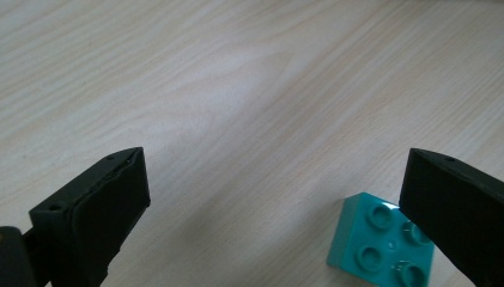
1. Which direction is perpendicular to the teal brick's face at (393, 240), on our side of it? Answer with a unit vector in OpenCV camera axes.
(0.03, -0.28, -0.96)
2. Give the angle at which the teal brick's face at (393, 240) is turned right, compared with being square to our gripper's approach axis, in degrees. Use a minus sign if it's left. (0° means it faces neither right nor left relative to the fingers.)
2
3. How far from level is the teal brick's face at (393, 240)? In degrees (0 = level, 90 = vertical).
3 degrees.
